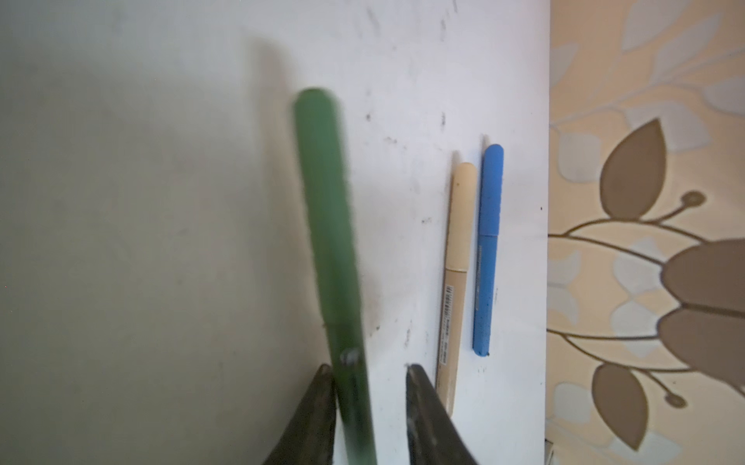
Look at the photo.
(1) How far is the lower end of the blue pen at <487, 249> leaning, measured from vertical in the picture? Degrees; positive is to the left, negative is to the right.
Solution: 4
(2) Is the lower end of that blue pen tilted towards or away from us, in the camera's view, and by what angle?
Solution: Away by 6 degrees.
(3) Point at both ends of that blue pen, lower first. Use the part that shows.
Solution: <479, 355> and <495, 144>
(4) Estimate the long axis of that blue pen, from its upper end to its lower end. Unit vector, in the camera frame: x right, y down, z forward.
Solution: [-0.05, 1.00, 0.07]
